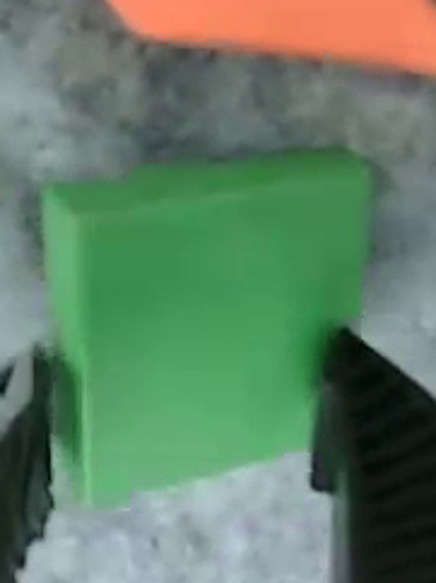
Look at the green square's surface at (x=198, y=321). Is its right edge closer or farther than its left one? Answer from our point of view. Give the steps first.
Normal (right, down, forward): (0.32, 0.41, -0.85)
Result: farther
